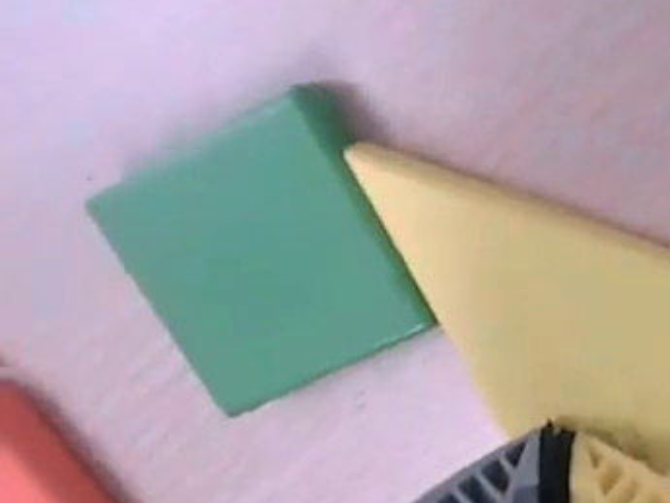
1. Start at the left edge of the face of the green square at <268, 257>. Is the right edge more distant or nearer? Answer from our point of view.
Nearer
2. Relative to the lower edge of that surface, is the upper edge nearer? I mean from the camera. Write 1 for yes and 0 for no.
1
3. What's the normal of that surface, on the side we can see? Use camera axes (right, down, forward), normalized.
(-0.36, 0.33, -0.87)
